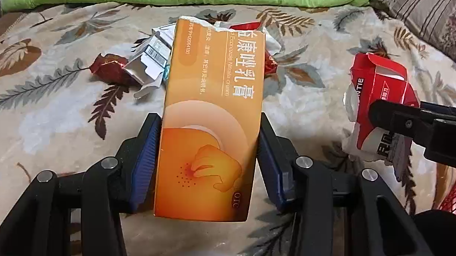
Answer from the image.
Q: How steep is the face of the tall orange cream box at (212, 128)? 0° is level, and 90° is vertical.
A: 40°
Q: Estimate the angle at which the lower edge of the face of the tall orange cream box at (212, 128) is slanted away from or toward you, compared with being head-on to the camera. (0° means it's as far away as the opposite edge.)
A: Away by 2°
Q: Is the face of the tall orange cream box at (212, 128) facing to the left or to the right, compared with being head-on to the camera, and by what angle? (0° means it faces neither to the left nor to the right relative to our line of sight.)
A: Right by 3°
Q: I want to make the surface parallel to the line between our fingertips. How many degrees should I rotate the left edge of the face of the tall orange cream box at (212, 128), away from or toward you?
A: Turn it away from me by 1°
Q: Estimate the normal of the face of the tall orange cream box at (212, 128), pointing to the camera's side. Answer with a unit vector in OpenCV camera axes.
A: x=0.12, y=0.03, z=-0.99
